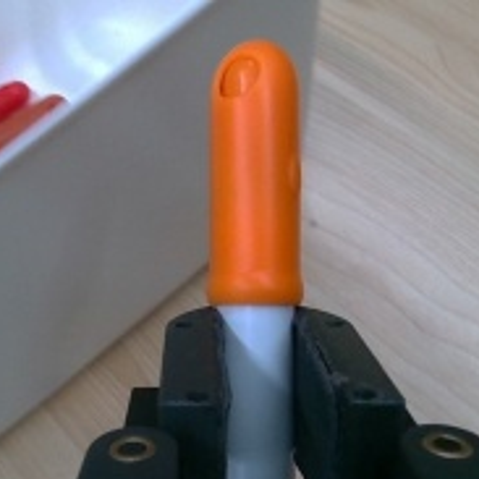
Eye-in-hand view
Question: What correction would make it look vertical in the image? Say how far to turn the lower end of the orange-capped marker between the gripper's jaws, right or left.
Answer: Turn it left by 1 degree.

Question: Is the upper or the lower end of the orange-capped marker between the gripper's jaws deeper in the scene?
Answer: The upper end.

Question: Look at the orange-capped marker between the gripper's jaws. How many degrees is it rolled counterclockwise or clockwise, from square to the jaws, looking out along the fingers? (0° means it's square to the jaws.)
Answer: Counterclockwise by 1 degree.

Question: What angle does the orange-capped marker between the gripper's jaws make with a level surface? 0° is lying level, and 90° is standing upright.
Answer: 20 degrees.

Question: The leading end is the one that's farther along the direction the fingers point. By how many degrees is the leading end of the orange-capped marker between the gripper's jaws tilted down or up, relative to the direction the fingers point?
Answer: Up by 74 degrees.

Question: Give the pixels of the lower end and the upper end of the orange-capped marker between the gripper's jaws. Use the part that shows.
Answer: x=260, y=304 and x=257, y=40

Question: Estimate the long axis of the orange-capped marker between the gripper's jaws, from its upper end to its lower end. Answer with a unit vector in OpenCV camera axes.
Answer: x=0.01, y=0.99, z=-0.10

